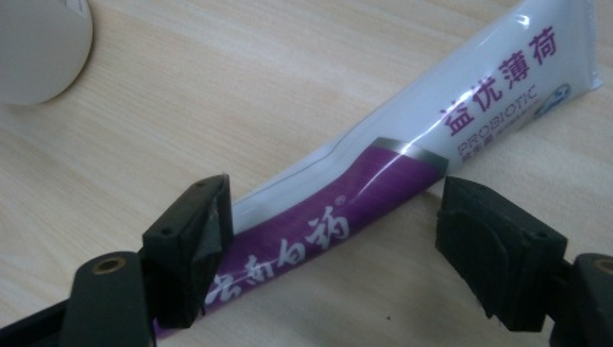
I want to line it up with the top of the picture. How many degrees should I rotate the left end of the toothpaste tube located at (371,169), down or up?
Turn it up by 35°.

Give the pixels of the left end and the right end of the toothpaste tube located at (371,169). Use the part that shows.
(196,290) and (598,11)

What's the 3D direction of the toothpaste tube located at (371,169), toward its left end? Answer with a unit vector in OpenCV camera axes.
[-0.80, 0.58, 0.17]

